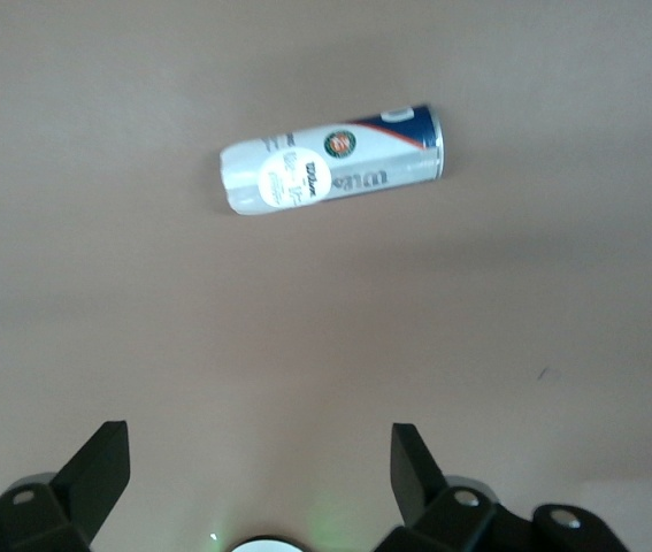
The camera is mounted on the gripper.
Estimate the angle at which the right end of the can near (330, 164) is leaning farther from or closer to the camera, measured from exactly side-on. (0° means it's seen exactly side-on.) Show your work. Ends: right (442, 139); left (224, 187)
Axis, left to right (right, down, forward): [0.98, -0.20, -0.01]
Result: Farther from the camera by 3 deg
